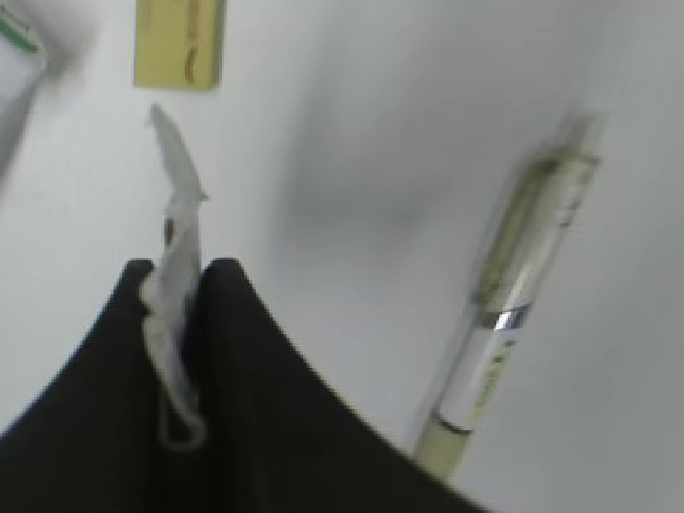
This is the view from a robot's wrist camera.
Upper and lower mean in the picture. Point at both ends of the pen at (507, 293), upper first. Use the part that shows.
(583, 111) and (432, 475)
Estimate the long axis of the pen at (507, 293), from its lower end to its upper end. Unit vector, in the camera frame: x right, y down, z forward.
(0.32, -0.90, -0.30)
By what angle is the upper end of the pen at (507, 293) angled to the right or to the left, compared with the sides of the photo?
right by 23 deg
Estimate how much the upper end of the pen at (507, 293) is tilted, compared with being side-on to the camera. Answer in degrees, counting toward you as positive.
16
